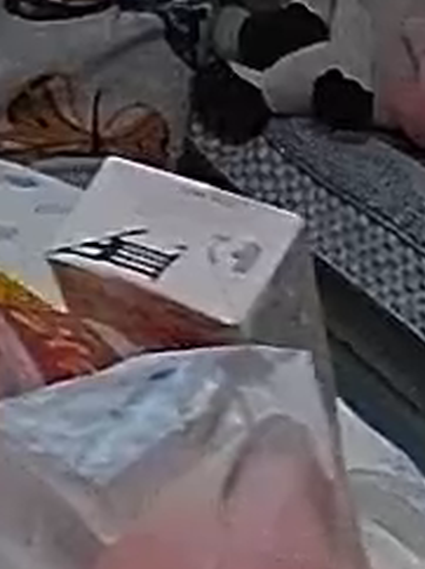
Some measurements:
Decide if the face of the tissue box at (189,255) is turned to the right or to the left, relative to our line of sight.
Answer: To the left
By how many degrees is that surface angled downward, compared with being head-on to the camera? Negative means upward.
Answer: -43
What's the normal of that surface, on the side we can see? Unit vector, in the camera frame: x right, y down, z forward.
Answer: [-0.17, -0.66, -0.73]
